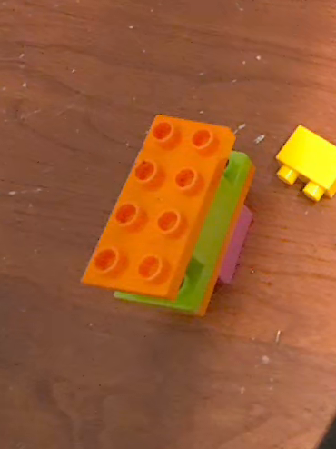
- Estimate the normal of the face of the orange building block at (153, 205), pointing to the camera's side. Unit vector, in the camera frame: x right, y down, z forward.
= x=-0.28, y=-0.25, z=-0.93
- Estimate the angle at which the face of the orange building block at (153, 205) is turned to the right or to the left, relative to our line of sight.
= 18 degrees left.
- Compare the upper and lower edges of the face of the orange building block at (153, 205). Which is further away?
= Upper.
